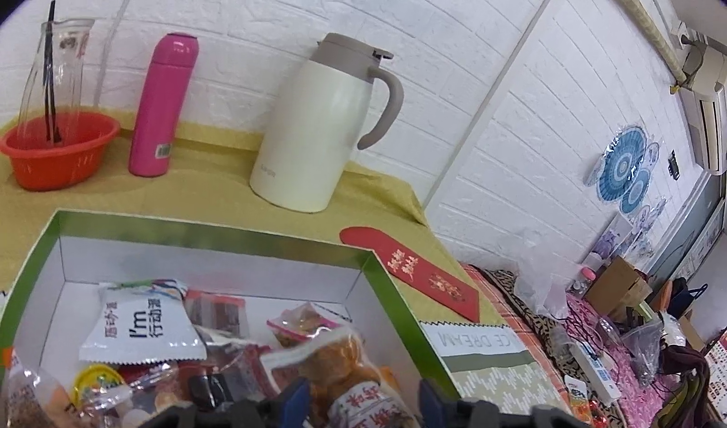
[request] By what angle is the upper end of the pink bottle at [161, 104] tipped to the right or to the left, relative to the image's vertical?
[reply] To the right by 14°.
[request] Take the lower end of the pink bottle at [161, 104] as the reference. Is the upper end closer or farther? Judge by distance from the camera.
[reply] Closer.
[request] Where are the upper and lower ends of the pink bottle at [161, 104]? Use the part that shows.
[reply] [184, 33] and [147, 177]
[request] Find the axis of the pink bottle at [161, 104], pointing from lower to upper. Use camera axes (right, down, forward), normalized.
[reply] (0.39, -0.87, -0.31)
